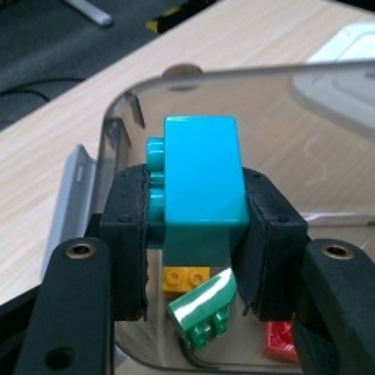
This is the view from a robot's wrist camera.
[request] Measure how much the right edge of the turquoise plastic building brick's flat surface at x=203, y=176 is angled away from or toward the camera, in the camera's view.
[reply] away by 7°
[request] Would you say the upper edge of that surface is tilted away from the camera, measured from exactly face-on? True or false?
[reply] true
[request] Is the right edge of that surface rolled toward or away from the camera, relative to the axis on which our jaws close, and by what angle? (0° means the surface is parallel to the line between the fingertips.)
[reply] 0°
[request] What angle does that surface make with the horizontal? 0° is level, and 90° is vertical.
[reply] 7°
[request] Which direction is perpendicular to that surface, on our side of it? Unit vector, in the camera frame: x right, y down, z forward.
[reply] (0.06, -0.53, -0.84)
